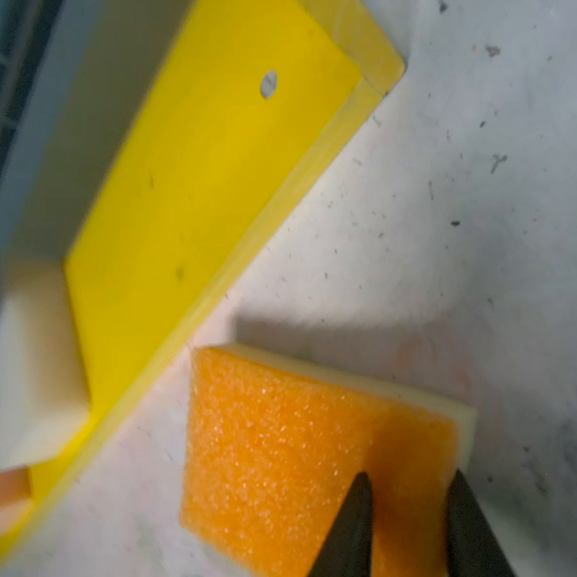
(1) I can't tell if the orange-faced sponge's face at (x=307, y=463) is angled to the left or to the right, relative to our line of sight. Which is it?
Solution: left
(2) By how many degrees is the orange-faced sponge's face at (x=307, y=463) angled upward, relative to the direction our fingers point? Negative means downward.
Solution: 28
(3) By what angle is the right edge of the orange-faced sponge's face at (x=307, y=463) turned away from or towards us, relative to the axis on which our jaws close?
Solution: 27 degrees towards
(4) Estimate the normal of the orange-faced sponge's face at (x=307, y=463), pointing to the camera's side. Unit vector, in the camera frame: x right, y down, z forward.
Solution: x=-0.72, y=-0.05, z=-0.70
